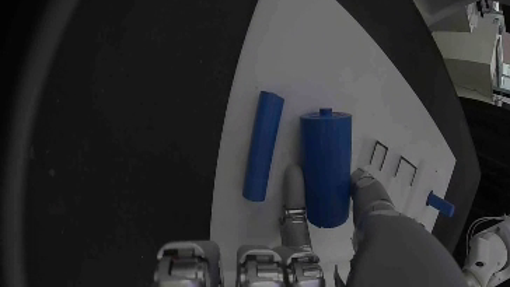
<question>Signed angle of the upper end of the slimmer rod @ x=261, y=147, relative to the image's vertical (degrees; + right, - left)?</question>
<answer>10</answer>
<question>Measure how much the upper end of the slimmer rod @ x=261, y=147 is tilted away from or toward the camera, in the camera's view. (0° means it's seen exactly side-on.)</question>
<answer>6° toward the camera</answer>
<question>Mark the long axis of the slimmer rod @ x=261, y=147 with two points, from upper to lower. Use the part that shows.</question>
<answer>x=272, y=93 and x=253, y=201</answer>
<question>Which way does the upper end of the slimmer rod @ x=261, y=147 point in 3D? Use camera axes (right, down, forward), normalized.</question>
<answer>[0.20, -0.98, -0.09]</answer>
